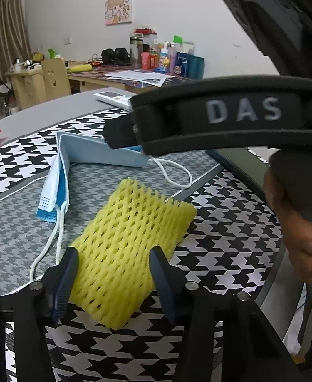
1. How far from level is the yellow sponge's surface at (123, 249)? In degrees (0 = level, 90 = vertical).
3°
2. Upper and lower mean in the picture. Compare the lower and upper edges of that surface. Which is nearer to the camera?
The lower edge
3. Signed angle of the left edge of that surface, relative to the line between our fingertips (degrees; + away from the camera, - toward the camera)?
-1
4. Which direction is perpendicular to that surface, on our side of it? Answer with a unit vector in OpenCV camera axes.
[0.21, -0.67, -0.71]
